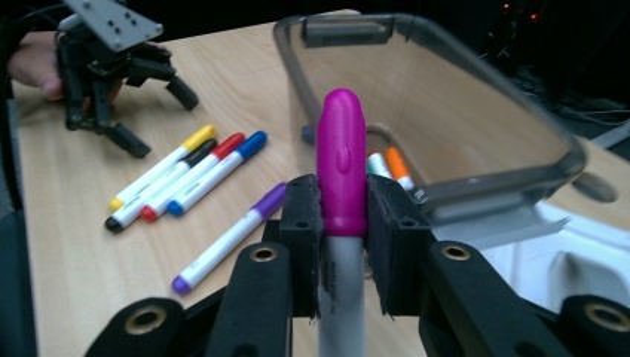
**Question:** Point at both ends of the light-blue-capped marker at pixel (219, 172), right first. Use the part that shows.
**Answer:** (266, 134) and (169, 212)

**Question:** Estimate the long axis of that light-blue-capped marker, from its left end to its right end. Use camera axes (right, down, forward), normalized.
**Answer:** [0.54, -0.58, 0.61]

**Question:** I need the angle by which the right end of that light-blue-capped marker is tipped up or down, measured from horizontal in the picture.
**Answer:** 39 degrees up

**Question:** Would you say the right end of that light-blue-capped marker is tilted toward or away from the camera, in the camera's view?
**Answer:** Away

